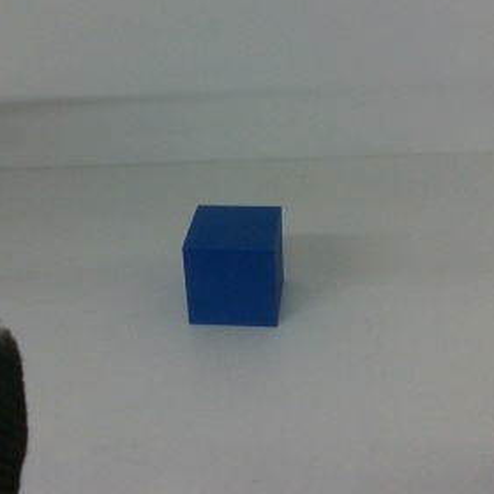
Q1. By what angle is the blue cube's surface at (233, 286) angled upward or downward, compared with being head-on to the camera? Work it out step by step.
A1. Normal (right, down, forward): [-0.10, 0.57, -0.81]
Result: Down by 38°.

